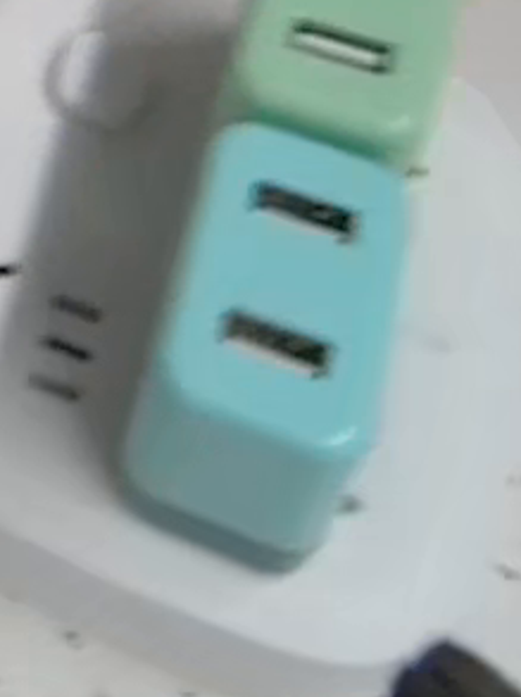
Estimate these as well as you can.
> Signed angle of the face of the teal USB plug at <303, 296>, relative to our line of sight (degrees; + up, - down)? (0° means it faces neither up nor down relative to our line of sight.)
23
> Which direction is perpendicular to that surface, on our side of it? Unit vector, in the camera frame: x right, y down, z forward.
(0.18, -0.36, -0.92)
